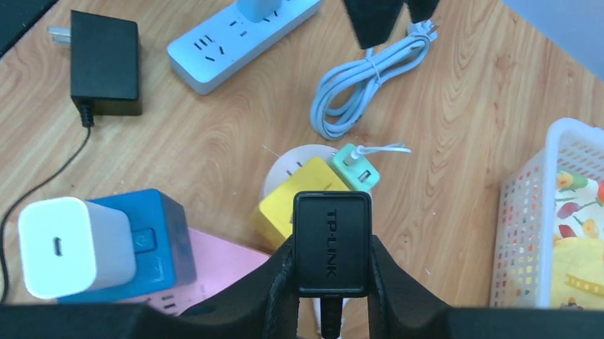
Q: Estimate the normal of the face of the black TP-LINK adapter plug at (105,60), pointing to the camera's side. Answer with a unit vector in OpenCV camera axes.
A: x=0.29, y=-0.29, z=-0.91
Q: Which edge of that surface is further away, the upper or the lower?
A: upper
